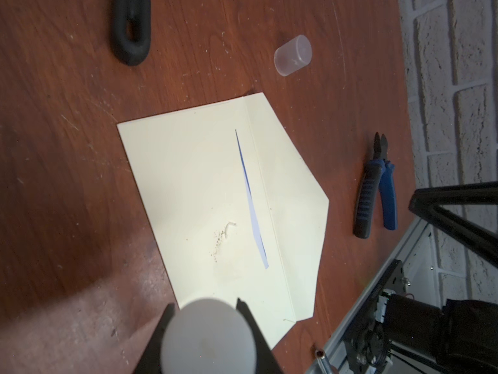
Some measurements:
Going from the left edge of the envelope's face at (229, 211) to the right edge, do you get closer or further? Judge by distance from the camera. further
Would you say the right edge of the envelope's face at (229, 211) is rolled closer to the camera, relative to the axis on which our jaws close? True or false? false
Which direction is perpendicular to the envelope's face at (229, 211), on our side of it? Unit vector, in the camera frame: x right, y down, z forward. [0.70, 0.00, -0.72]
